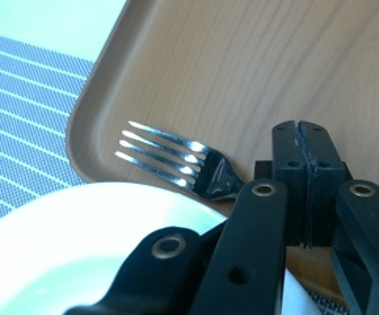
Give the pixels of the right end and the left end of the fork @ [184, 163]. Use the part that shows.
[239, 191] and [123, 131]
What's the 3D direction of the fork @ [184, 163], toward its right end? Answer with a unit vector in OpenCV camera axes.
[0.73, 0.39, -0.57]
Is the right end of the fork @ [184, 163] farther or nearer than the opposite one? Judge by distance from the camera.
Nearer.
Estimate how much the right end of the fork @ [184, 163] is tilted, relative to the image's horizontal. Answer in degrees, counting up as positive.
-28
